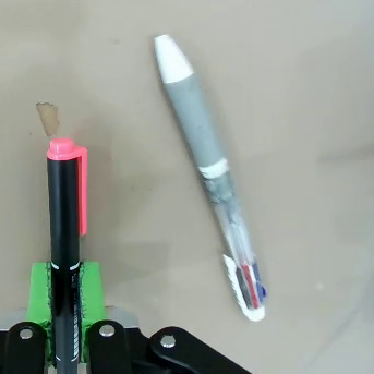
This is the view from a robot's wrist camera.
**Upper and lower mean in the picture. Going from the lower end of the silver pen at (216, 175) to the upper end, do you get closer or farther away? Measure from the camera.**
Closer

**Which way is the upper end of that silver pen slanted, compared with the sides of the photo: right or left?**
Left

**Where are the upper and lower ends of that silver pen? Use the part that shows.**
(161, 34) and (256, 321)

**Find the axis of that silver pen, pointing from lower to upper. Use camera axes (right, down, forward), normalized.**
(-0.32, -0.82, -0.48)

